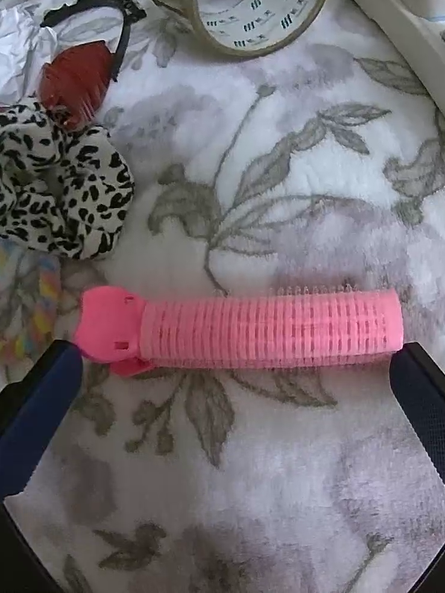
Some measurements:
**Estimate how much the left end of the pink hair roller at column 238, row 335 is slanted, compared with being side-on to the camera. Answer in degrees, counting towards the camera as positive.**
-11

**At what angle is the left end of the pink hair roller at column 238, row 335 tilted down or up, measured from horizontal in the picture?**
2 degrees down

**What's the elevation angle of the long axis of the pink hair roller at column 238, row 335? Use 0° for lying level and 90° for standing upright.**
1 degree

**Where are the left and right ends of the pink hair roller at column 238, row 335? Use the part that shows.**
column 73, row 333 and column 402, row 323

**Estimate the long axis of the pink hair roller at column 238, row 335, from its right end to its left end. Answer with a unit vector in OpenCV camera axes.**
x=-0.98, y=0.04, z=0.20

